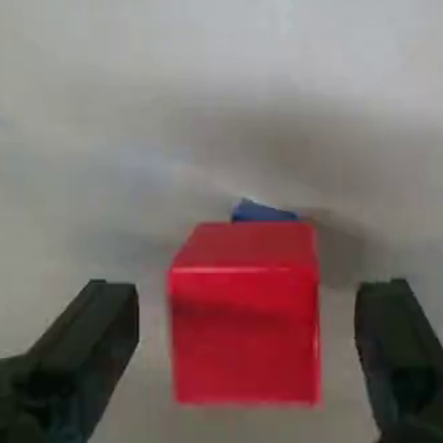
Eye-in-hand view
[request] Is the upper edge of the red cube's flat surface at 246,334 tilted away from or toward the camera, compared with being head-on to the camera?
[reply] toward
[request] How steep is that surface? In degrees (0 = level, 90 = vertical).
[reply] 0 degrees
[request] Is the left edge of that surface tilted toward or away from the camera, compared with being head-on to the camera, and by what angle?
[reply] 7 degrees away
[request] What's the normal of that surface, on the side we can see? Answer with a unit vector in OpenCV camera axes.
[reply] x=-0.16, y=0.25, z=-0.95
